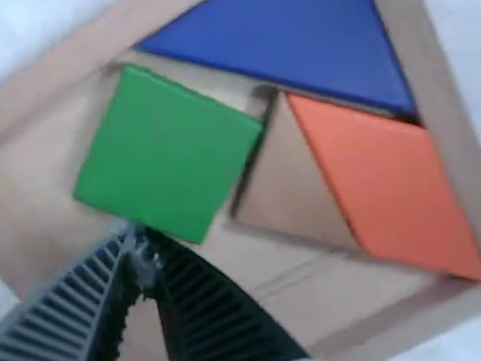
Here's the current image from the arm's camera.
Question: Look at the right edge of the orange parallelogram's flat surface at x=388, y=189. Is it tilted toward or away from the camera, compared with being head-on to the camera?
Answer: away

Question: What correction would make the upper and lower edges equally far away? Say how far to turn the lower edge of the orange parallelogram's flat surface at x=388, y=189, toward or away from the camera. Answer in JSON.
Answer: {"turn": "toward", "degrees": 23}

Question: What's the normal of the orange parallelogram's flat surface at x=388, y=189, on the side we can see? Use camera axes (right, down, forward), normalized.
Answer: (0.17, 0.33, -0.93)

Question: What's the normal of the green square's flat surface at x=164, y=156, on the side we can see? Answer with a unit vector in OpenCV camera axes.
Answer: (0.12, 0.37, -0.92)

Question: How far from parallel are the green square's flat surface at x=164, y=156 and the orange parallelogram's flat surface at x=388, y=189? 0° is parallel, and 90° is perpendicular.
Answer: 3 degrees

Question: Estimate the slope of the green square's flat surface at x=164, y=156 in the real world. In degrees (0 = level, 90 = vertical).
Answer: 3 degrees

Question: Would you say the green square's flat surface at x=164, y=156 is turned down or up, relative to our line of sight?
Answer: down

